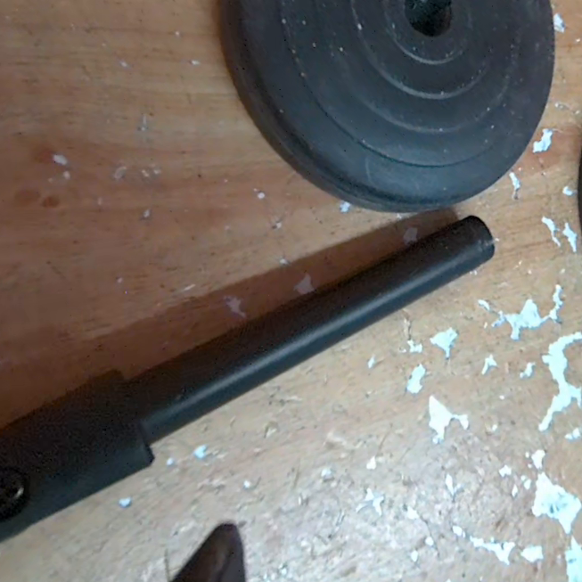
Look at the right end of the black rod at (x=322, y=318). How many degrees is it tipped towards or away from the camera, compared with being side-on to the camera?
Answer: Away by 18°
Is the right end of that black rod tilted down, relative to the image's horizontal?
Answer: No
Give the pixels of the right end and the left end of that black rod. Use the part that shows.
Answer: (x=490, y=232) and (x=131, y=416)
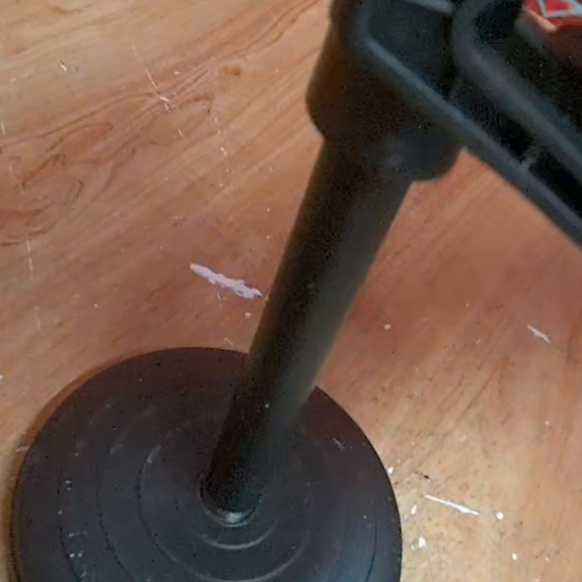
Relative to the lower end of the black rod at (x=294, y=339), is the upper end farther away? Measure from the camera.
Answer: No
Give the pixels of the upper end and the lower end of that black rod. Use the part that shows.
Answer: (x=373, y=156) and (x=219, y=511)
